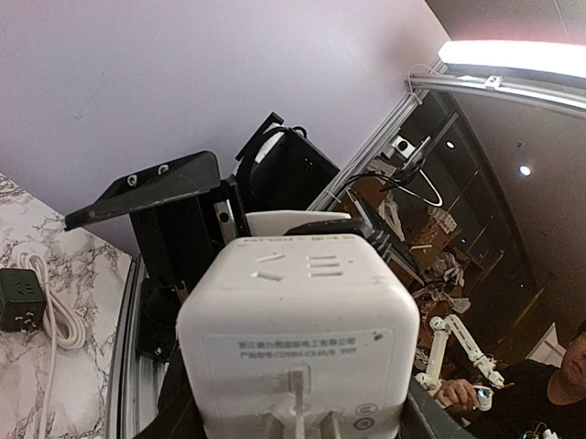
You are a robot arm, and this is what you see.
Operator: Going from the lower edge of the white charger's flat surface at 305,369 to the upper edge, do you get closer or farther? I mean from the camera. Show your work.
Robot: Normal (right, down, forward): [0.02, 0.18, -0.98]
Result: closer
